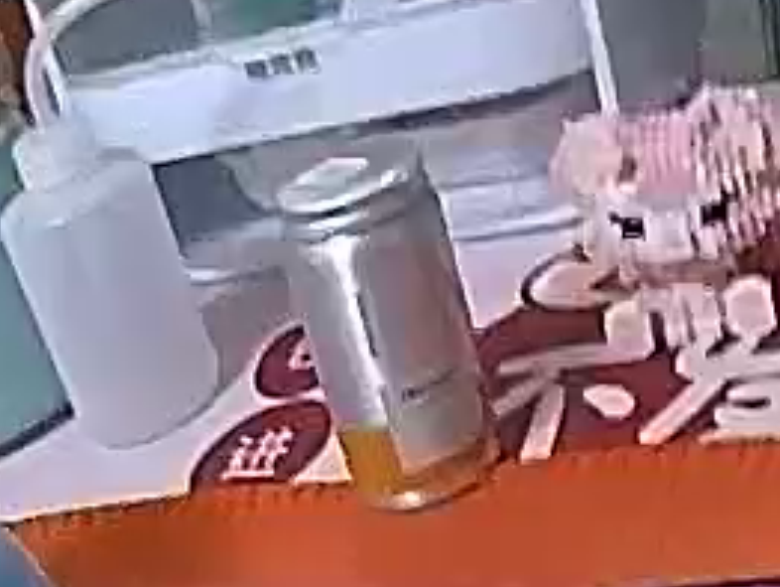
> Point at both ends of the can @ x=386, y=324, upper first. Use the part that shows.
x=348, y=146 and x=429, y=502
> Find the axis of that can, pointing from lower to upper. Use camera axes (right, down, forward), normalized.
(-0.24, -0.91, -0.34)
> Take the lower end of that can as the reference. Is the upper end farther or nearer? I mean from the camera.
Nearer
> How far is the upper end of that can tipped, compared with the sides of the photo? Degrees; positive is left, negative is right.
13
